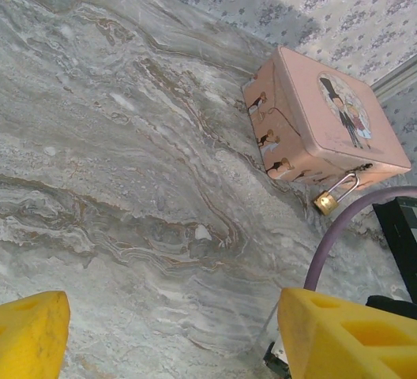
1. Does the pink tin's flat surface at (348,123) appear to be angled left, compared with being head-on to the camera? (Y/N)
N
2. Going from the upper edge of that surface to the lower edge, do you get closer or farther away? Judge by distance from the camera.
Closer
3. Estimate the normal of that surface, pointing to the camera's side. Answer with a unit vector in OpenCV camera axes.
x=0.56, y=-0.40, z=-0.72
